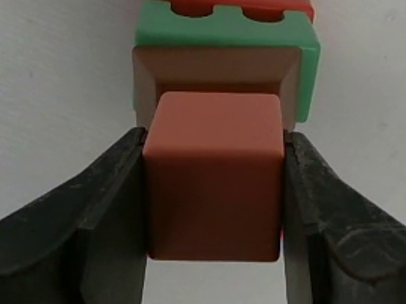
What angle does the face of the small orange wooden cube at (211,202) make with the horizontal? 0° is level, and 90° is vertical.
8 degrees.
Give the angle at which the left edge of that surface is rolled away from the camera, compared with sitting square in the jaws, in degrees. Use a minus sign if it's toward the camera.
0
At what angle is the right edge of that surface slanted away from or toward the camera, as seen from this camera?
Toward the camera by 3 degrees.
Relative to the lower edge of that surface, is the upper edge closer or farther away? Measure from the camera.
Closer.
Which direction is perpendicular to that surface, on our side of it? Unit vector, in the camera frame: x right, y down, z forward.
(-0.06, 0.47, -0.88)
